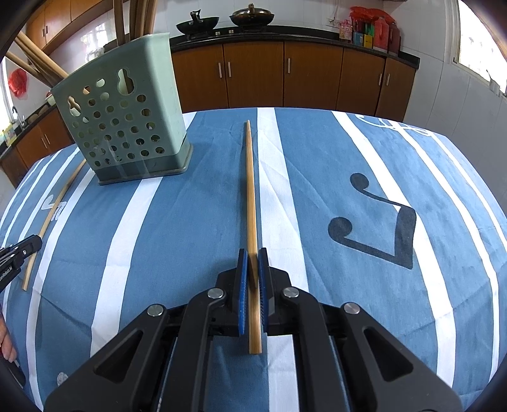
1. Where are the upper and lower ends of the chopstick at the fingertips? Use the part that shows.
[248, 120] and [256, 354]
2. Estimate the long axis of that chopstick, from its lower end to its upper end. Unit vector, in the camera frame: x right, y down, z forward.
x=-0.03, y=-0.76, z=0.65
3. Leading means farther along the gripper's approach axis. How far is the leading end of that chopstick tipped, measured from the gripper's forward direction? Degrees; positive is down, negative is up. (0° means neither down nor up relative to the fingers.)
-35
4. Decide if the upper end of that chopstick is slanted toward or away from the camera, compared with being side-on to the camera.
Away.
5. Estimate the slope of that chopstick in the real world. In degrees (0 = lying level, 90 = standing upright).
0°.
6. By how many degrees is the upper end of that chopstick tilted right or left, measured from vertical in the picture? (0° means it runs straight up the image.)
Left by 2°.
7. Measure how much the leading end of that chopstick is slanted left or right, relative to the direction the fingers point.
Left by 2°.
